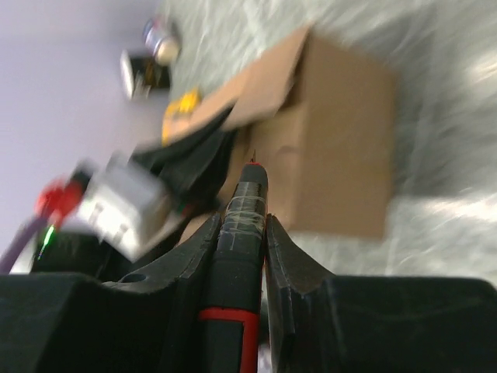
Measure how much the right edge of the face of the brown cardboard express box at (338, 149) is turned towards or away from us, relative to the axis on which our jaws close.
31 degrees away from us.
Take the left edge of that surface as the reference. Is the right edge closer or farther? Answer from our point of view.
Farther.
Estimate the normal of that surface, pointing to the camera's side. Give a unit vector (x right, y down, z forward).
[0.49, 0.01, -0.87]
